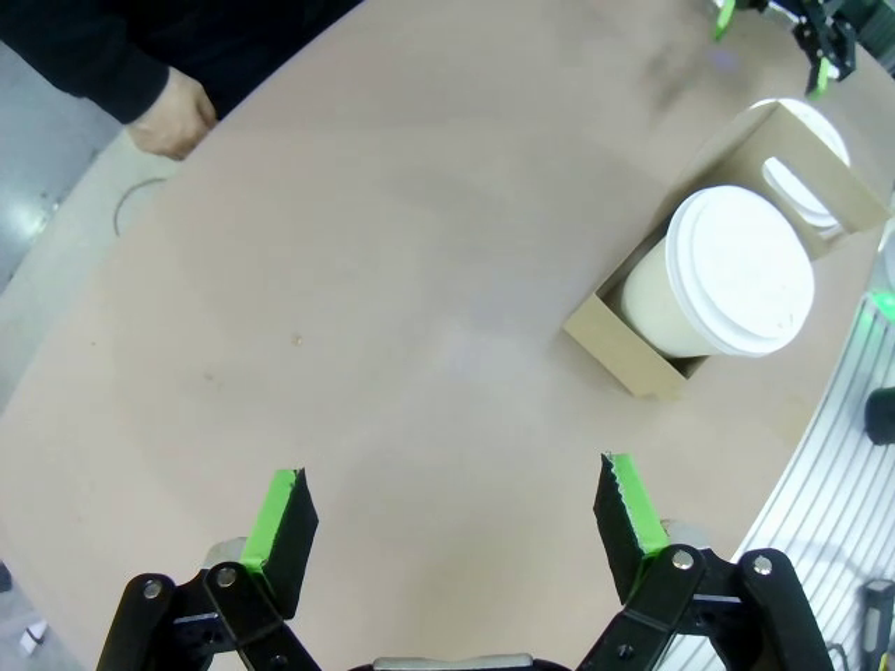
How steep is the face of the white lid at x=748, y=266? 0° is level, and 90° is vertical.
2 deg

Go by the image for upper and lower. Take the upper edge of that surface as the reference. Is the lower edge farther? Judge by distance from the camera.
no

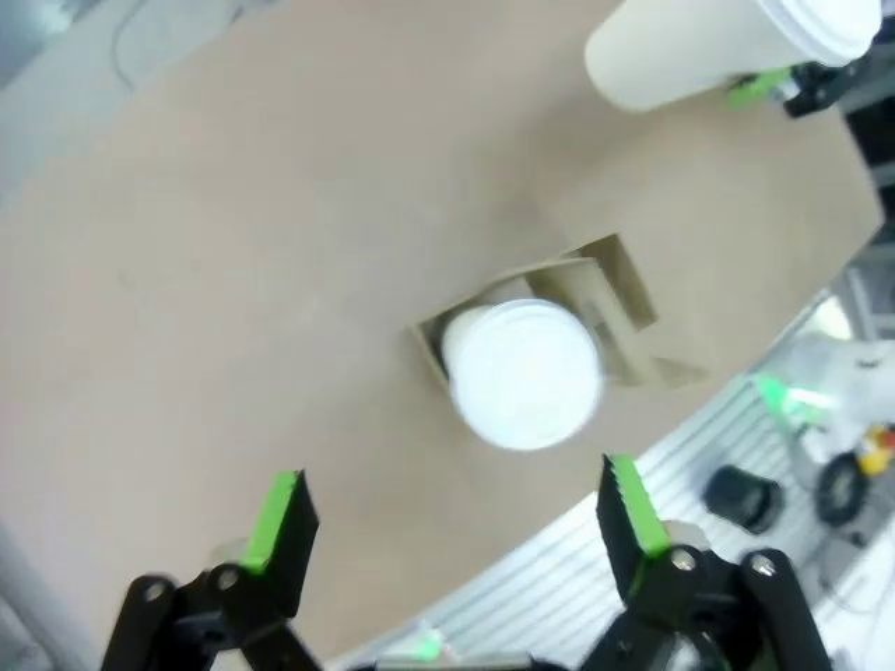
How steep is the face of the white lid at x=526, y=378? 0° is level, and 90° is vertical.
6 deg

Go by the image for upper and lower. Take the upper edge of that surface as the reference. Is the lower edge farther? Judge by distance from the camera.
yes

